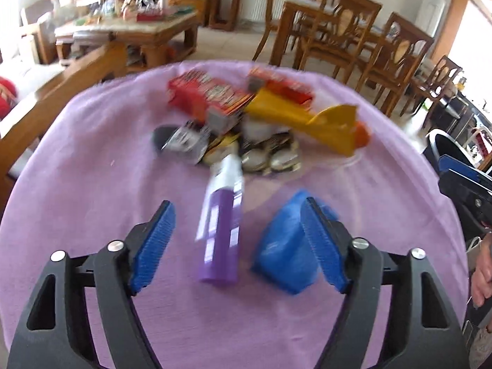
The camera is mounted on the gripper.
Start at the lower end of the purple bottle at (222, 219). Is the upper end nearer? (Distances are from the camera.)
No.
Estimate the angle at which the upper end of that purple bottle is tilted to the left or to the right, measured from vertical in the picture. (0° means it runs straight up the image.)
To the right by 4 degrees.
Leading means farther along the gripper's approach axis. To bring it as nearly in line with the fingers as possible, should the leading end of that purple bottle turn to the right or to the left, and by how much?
Turn it to the left by 2 degrees.
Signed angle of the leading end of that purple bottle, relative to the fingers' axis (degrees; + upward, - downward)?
31
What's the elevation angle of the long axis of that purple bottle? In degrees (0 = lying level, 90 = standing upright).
0 degrees.
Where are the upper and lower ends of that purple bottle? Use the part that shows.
(227, 153) and (218, 284)
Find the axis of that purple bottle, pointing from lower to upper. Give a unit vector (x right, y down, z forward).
(0.01, -0.83, 0.56)
